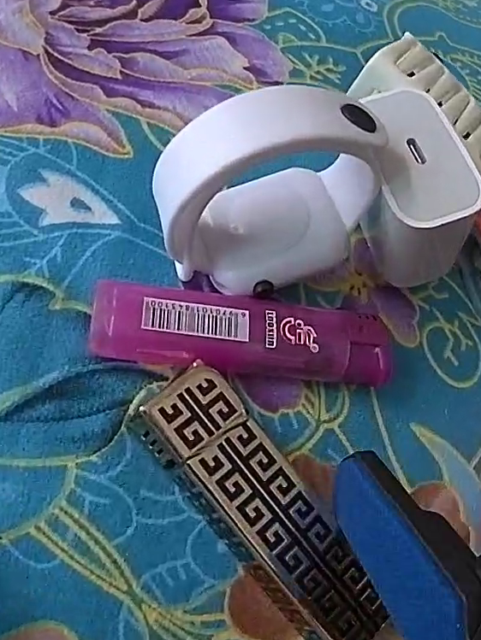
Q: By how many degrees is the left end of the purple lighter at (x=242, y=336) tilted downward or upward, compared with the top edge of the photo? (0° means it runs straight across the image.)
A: Up by 7 degrees
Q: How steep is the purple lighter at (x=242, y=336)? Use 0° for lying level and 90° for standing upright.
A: 0 degrees
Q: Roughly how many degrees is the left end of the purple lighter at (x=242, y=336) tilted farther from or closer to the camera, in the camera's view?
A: Closer by 18 degrees
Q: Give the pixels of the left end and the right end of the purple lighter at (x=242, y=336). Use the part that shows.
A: (x=91, y=316) and (x=393, y=355)
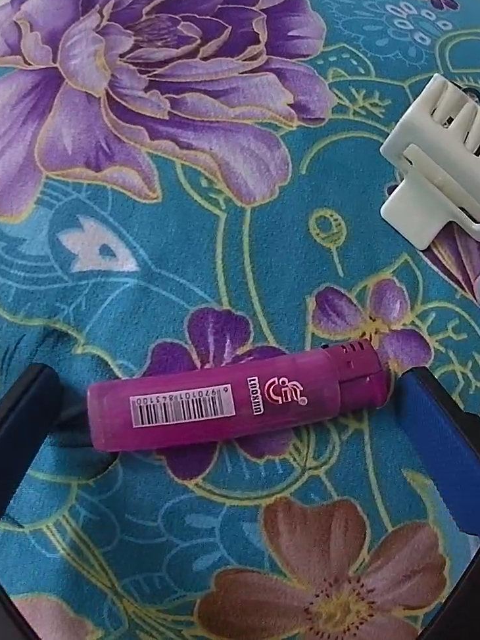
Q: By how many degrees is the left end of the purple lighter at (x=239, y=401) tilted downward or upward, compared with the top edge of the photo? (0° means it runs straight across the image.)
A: Down by 11 degrees
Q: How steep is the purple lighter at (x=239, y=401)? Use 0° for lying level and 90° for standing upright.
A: 0 degrees
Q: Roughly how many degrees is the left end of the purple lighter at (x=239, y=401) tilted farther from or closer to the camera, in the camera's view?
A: Closer by 7 degrees
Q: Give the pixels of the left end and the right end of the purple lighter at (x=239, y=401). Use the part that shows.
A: (x=89, y=422) and (x=387, y=364)
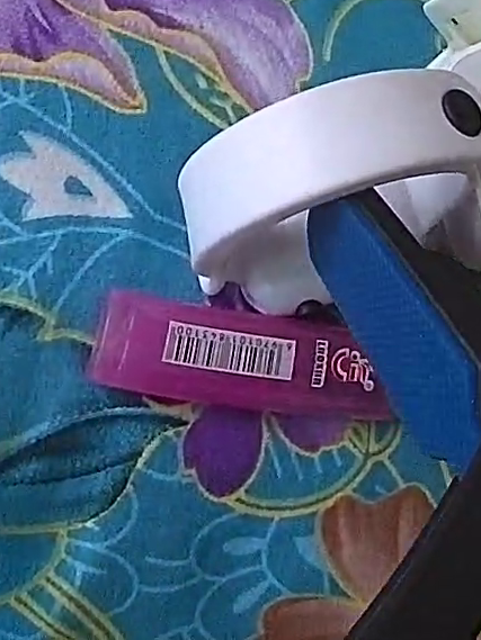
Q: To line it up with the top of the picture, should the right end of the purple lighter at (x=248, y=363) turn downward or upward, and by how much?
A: Turn it up by 10 degrees
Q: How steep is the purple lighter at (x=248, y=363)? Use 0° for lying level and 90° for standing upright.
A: 0 degrees
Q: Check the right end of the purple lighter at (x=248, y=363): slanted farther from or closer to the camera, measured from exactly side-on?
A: Farther
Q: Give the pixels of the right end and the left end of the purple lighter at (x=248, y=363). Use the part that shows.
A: (x=399, y=383) and (x=98, y=331)
